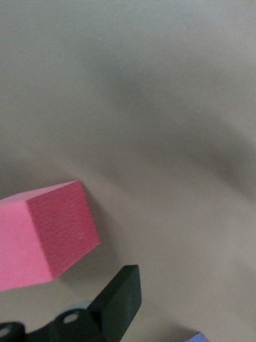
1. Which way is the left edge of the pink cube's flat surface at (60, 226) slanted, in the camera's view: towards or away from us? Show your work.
Normal (right, down, forward): (0.86, -0.18, -0.48)
Result: towards
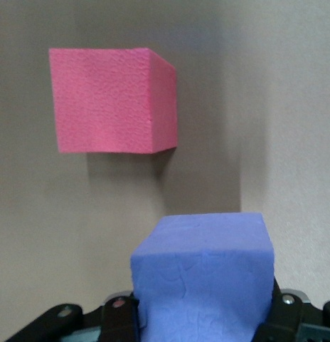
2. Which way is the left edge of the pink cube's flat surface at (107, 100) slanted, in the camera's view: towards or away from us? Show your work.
Normal (right, down, forward): (-0.29, 0.15, -0.95)
Result: away
